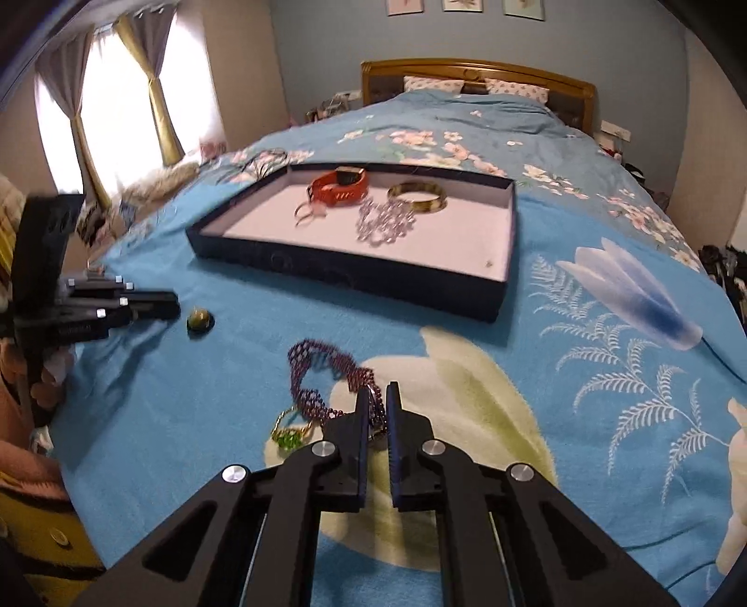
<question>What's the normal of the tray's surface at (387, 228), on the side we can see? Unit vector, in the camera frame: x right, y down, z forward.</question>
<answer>[-0.10, -0.69, -0.71]</answer>
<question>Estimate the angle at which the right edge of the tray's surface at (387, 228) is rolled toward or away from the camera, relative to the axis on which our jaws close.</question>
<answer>6° toward</answer>
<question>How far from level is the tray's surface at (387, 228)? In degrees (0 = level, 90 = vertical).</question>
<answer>1°</answer>
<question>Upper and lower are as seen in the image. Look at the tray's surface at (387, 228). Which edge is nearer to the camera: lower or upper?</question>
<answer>lower</answer>
